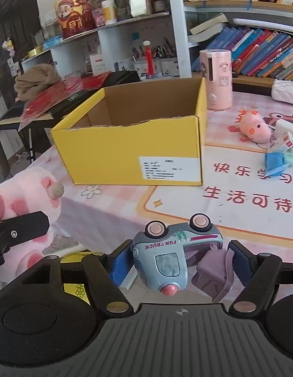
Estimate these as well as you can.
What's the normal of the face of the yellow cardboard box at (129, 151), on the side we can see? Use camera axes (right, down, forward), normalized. (-0.25, 0.67, -0.70)
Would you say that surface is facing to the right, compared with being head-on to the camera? no
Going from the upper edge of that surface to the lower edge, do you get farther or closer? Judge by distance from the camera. farther
